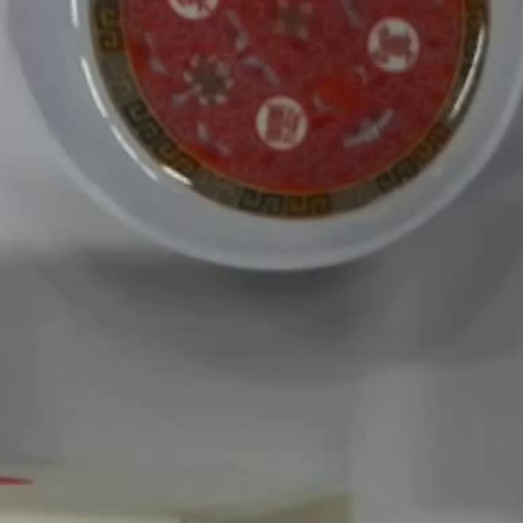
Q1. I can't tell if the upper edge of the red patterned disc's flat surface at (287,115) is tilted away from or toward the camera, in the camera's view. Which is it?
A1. away

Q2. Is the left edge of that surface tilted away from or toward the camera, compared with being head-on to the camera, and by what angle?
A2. away by 19°

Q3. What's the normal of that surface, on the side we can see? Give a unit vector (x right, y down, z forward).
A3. x=-0.34, y=-0.13, z=-0.93

